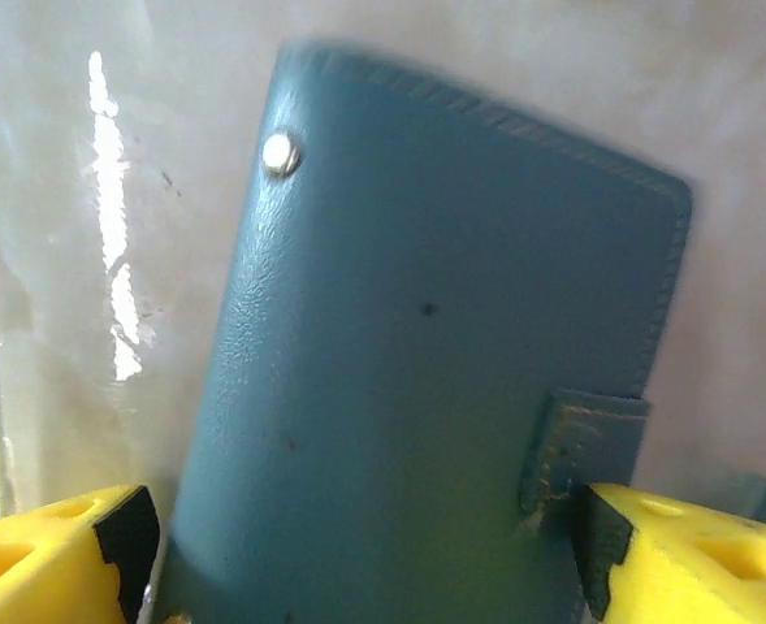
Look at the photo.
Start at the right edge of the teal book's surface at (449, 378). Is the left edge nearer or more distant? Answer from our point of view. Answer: nearer
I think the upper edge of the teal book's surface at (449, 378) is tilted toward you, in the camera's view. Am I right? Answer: yep
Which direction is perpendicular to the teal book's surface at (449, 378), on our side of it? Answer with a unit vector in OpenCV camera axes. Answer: (0.35, 0.12, -0.93)
